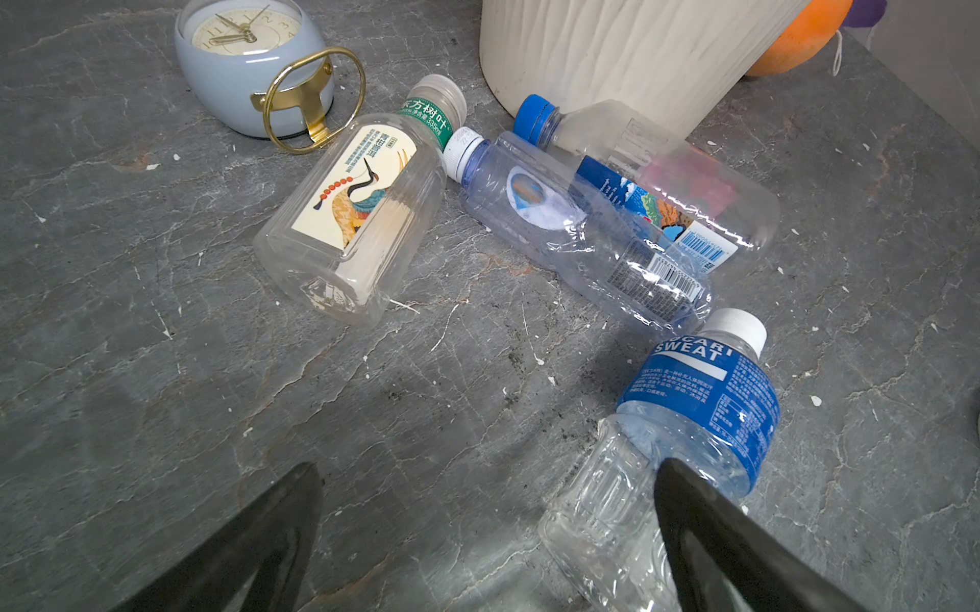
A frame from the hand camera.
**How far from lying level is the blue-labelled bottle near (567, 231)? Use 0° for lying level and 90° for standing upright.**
0 deg

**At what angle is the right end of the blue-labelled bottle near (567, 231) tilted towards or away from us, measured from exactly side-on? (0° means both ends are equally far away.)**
4 deg towards us

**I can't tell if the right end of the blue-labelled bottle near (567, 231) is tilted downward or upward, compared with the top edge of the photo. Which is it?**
downward

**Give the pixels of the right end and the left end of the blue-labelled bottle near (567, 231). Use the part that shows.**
(695, 328) and (449, 140)

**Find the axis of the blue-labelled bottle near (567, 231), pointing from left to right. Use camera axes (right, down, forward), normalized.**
[0.78, 0.61, -0.12]

